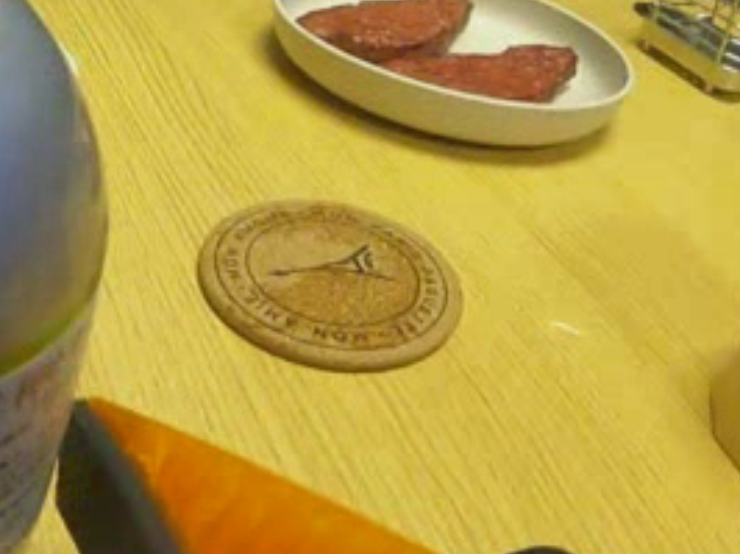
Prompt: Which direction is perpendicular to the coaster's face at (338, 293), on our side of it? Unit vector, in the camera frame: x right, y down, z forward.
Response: (0.28, -0.75, -0.60)

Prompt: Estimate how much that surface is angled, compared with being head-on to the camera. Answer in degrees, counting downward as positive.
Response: -50

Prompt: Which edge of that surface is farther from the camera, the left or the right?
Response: right

